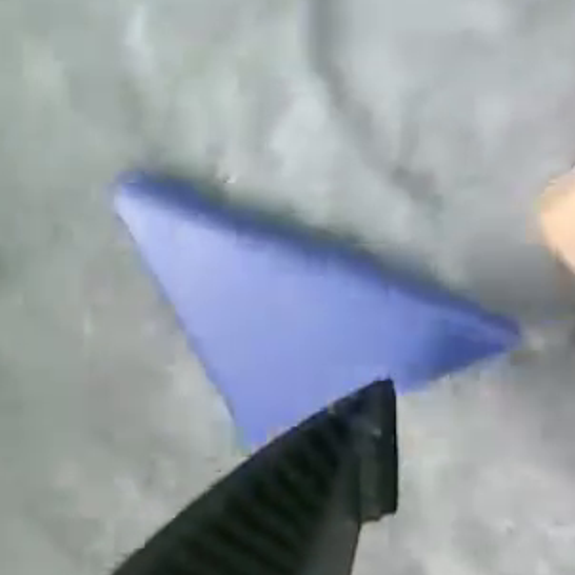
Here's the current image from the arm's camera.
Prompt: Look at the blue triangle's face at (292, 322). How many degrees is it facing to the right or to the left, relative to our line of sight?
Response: left by 10°

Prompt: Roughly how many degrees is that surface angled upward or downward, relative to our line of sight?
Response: down by 27°

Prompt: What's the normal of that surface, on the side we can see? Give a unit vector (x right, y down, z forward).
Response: x=-0.16, y=0.41, z=-0.90

